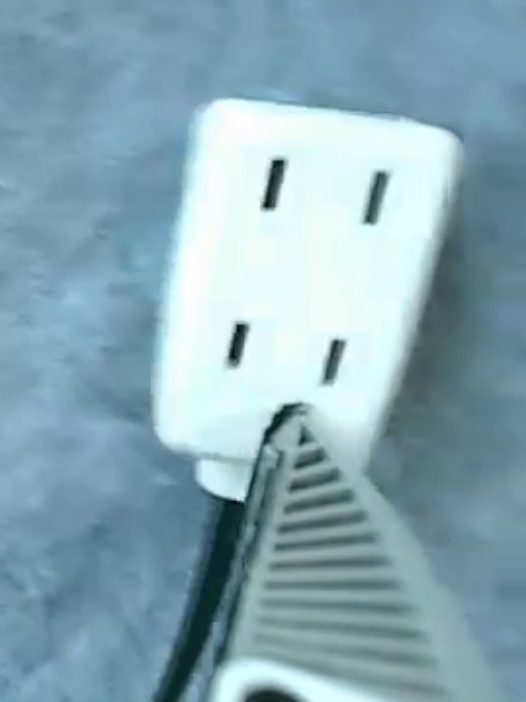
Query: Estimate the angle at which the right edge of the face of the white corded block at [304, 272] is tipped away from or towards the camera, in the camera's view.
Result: 10 deg away
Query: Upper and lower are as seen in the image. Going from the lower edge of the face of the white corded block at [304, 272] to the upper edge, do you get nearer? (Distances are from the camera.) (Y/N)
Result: Y
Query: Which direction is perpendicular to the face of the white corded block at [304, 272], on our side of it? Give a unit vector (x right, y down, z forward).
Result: (0.13, 0.27, -0.95)
